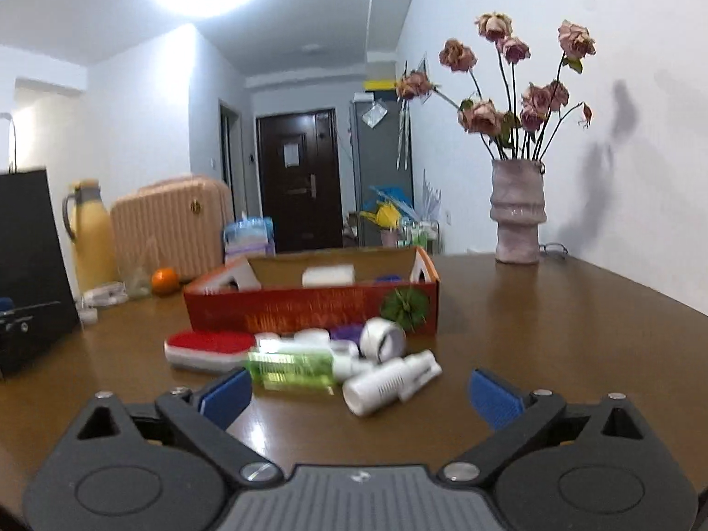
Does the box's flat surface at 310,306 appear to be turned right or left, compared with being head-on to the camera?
Left.
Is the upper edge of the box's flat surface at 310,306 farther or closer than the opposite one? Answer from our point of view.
Closer.
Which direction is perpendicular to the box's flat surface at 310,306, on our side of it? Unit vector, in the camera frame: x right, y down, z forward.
x=-0.09, y=0.25, z=-0.96
